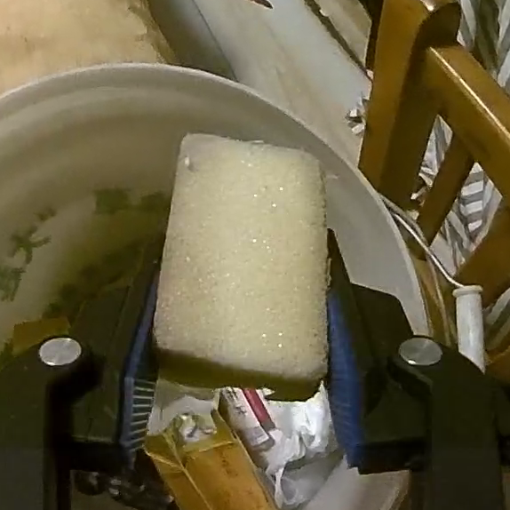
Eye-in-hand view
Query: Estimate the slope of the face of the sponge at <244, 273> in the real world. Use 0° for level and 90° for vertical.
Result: 15°.
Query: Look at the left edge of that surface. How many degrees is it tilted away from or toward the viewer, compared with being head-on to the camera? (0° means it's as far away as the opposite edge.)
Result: 5° toward.
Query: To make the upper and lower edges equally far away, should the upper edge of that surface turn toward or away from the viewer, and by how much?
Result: Turn it 24° toward the viewer.
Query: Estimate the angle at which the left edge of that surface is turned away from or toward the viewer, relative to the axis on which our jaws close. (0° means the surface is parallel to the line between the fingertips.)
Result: 4° toward.
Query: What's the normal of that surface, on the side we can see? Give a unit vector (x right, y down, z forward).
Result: x=0.09, y=-0.43, z=-0.90
